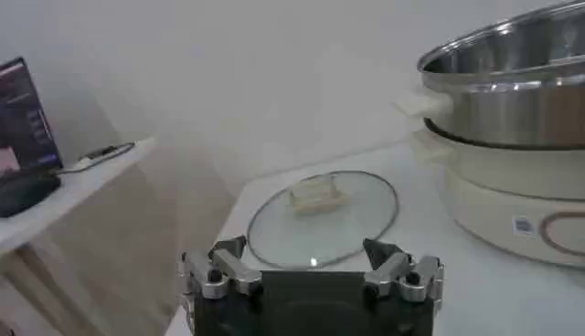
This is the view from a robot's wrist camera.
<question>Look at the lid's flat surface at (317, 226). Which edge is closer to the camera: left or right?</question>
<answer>The right edge</answer>
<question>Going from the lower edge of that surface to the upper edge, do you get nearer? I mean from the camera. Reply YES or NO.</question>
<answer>NO</answer>
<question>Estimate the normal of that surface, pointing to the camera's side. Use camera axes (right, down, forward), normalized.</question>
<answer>x=-0.33, y=-0.84, z=-0.42</answer>
